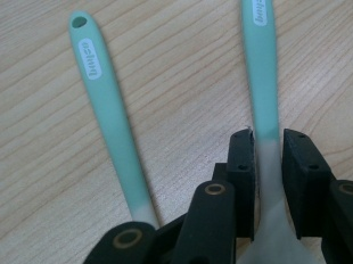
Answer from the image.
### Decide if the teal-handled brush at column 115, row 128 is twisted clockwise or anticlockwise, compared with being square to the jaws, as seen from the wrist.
anticlockwise

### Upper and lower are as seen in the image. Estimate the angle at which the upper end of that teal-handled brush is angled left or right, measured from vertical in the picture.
18 deg left

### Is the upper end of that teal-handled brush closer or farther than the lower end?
farther

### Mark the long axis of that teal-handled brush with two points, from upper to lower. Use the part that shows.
column 77, row 11 and column 149, row 231

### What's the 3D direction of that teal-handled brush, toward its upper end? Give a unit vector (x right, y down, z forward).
x=-0.33, y=-0.89, z=0.32

